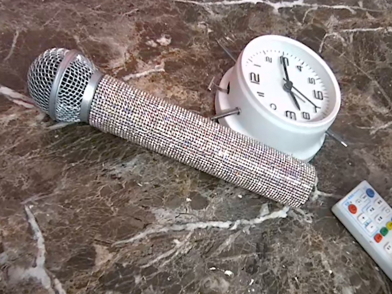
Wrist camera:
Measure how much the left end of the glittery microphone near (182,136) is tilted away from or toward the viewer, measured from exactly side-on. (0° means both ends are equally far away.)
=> toward the viewer by 2 degrees
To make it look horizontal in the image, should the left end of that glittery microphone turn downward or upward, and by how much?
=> turn it downward by 24 degrees
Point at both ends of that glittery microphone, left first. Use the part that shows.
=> (29,68) and (313,193)
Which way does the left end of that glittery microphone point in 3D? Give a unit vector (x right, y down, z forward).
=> [-0.93, -0.37, -0.06]
